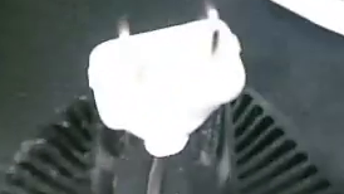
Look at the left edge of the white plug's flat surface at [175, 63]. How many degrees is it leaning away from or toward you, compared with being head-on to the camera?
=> 1 degree away from me.
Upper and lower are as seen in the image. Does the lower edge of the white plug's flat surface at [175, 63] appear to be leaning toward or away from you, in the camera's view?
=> Toward me.
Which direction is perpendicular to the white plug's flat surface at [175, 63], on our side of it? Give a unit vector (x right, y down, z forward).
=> [-0.02, -0.26, -0.97]
